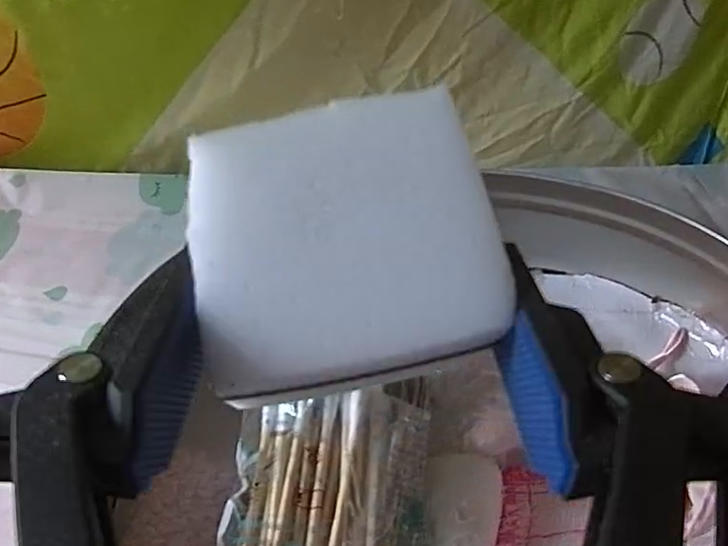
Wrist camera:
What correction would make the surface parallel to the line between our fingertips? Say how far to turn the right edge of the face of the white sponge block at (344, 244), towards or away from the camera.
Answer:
turn it away from the camera by 2°
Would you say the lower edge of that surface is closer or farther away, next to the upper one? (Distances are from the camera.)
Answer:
closer
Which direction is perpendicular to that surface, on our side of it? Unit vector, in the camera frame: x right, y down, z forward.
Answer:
[0.00, -0.35, -0.94]
